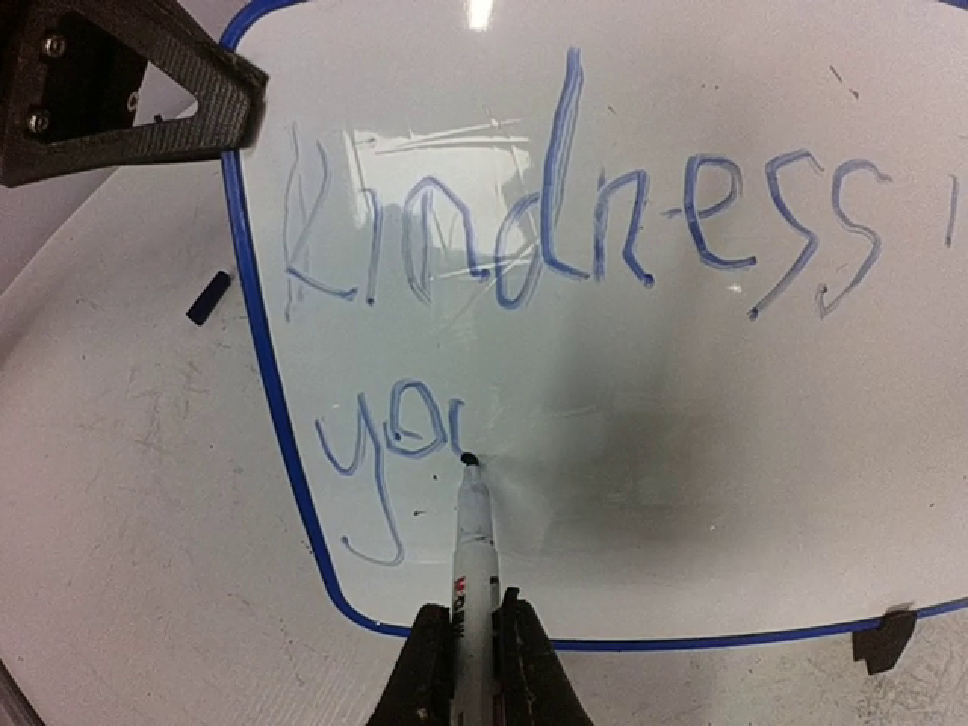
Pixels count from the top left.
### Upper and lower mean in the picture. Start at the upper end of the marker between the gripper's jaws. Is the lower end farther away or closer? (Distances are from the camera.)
Closer

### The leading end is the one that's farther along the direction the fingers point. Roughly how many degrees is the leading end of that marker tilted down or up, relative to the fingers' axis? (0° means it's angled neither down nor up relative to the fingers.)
Down by 6°

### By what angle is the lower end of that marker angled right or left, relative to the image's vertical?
Right by 1°

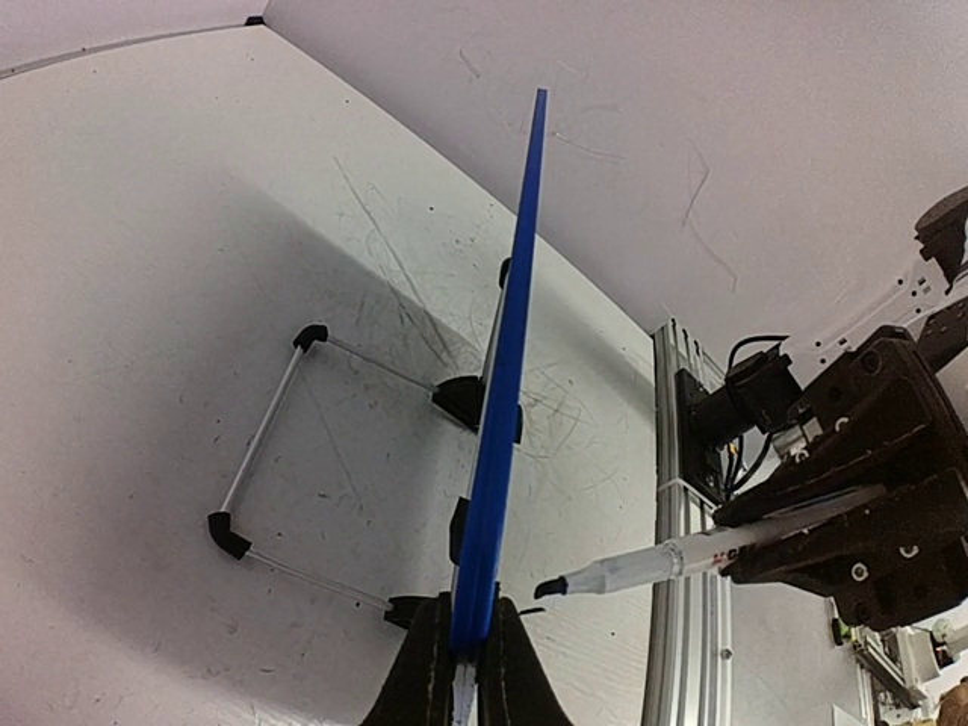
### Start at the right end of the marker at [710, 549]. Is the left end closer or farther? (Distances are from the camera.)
Closer

